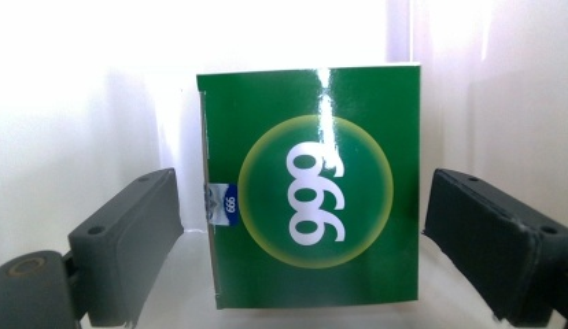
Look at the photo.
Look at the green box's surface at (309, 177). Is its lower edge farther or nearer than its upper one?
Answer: farther
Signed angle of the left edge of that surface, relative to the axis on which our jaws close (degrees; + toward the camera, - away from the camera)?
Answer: -1
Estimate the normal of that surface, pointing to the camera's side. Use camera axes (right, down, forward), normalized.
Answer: (0.00, 0.12, -0.99)
